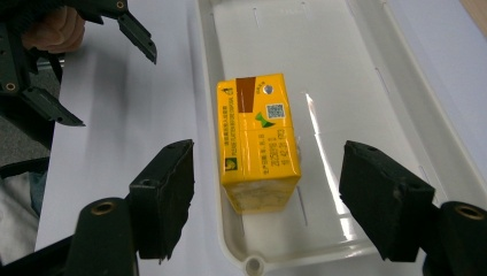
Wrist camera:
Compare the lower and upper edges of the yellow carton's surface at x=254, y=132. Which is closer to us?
The lower edge.
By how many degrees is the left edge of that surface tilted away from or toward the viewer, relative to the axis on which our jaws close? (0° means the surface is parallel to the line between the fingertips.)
3° away from the viewer.
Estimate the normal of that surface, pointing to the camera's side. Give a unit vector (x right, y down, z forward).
x=-0.05, y=-0.43, z=-0.90
